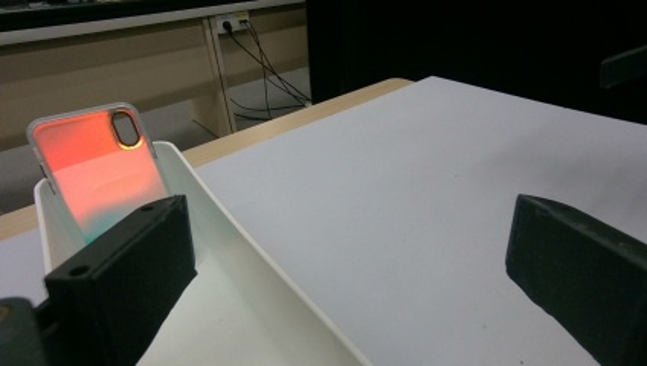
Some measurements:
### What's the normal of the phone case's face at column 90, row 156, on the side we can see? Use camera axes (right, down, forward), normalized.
x=0.64, y=0.17, z=-0.75

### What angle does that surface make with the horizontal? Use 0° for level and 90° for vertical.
75 deg

